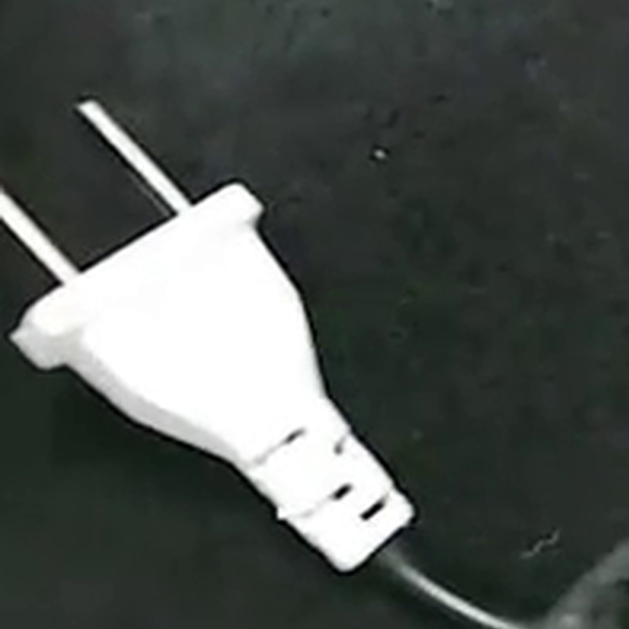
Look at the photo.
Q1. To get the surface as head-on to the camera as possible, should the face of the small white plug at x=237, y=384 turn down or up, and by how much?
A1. turn it down by 3°

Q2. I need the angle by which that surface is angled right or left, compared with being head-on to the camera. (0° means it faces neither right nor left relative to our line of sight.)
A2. right by 4°

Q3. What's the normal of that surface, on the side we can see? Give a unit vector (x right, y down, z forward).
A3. [0.12, -0.09, -0.99]

